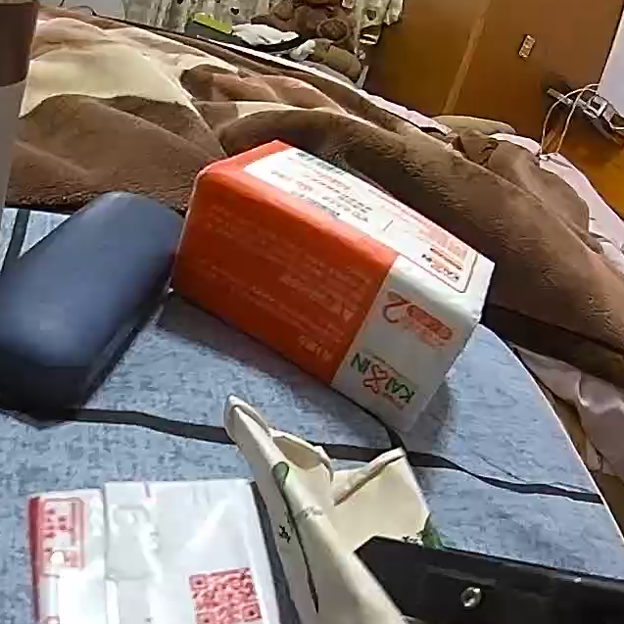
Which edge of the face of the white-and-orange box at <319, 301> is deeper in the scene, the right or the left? Left
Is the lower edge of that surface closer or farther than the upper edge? Farther
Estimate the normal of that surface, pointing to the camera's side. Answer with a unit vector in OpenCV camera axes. x=-0.34, y=0.36, z=-0.87
